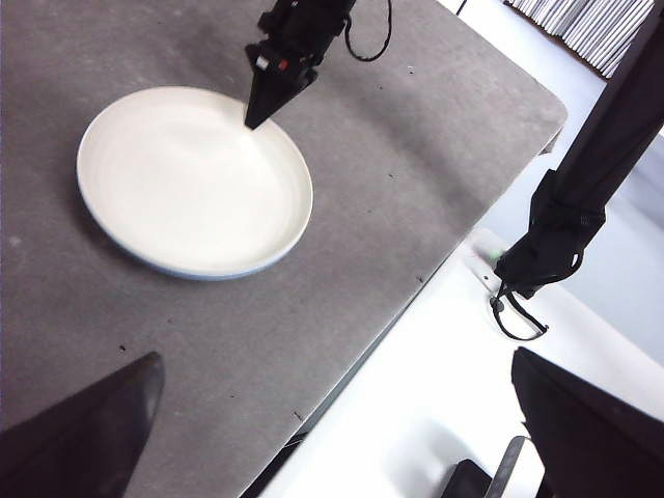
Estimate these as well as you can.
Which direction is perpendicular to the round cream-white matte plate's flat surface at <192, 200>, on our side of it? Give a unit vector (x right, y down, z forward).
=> (0.40, -0.45, -0.80)
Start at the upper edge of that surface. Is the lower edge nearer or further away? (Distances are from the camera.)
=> Nearer.
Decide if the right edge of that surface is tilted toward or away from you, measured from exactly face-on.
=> Away.
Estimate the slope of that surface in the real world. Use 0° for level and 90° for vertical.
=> 7°.
